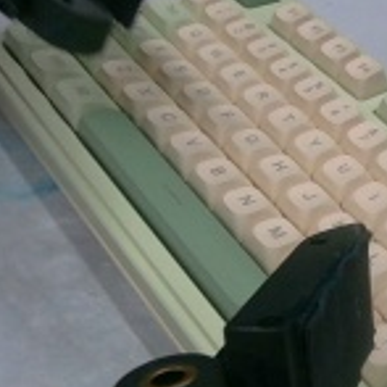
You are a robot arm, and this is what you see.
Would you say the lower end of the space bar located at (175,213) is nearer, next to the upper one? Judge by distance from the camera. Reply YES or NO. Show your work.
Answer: Ends: lower (252,300); upper (87,113)
Axis, upper to lower (right, down, forward): (0.45, 0.55, -0.70)
Result: YES
